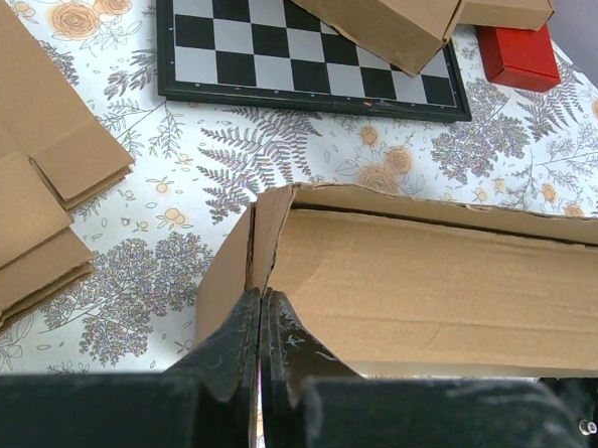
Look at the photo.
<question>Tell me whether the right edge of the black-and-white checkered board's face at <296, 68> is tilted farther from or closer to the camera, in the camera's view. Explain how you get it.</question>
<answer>Normal (right, down, forward): [0.32, -0.33, -0.89]
Result: farther</answer>
